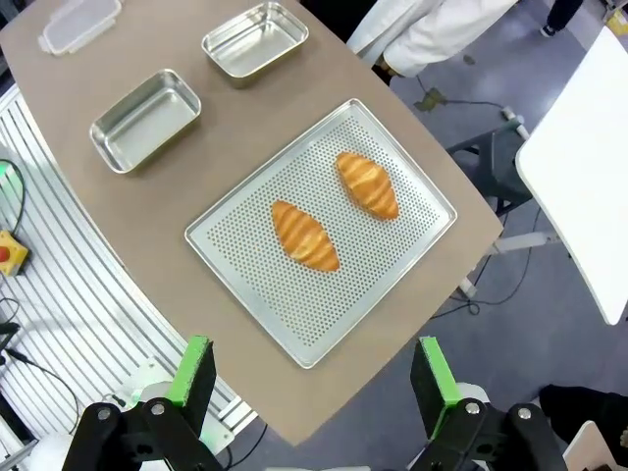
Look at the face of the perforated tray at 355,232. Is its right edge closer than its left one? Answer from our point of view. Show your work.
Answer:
Normal (right, down, forward): (0.18, -0.14, -0.97)
Result: No.
